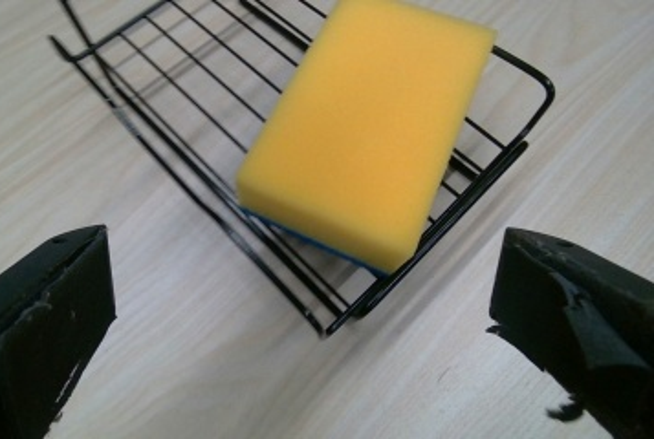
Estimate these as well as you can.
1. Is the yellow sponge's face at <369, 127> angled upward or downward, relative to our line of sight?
Upward.
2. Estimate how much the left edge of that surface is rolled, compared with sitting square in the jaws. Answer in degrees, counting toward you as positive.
-2
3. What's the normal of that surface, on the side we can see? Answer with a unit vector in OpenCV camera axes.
x=0.10, y=-0.35, z=-0.93
